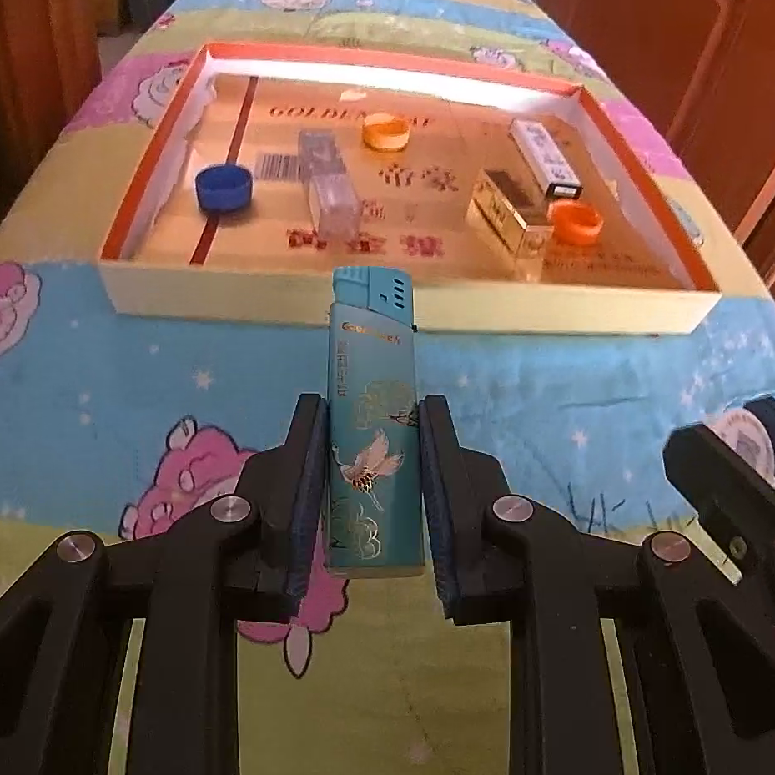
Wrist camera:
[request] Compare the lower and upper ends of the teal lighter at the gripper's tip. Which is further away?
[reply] upper
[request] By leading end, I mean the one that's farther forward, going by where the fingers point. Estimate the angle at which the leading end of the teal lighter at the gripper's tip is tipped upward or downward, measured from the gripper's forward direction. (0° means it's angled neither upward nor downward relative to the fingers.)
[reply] up by 41°
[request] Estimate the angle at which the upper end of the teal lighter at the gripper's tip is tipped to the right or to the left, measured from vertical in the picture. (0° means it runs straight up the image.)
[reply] 0°
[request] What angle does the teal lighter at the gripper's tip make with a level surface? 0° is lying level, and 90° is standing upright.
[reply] 9°
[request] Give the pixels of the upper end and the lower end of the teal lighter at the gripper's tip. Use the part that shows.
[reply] (374,266) and (371,576)
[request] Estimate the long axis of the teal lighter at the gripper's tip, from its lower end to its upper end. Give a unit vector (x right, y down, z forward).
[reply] (-0.01, -0.93, 0.36)
